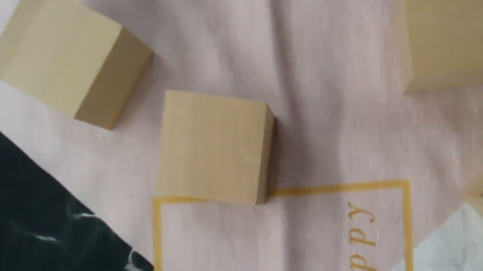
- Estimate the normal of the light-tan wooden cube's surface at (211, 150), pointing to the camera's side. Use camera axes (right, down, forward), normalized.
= [-0.16, -0.11, -0.98]
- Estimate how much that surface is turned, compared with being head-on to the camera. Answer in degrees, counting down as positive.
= -5
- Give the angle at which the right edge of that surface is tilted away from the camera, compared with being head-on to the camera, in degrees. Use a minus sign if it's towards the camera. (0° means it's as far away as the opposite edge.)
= -12
